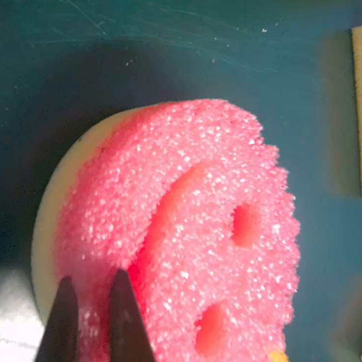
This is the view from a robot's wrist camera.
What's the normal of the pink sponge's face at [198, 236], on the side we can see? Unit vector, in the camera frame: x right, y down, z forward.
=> (0.70, 0.06, -0.71)
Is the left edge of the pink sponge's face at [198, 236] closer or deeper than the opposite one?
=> closer
